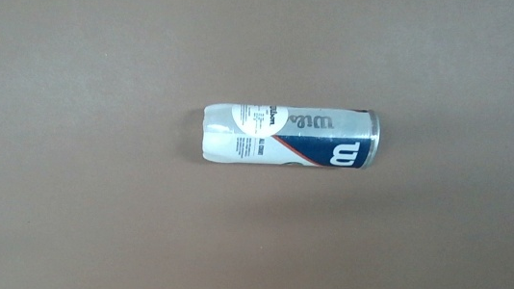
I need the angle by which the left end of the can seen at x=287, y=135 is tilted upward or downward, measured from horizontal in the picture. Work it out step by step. Ends: left x=202, y=131; right x=379, y=141
Result: up by 3°
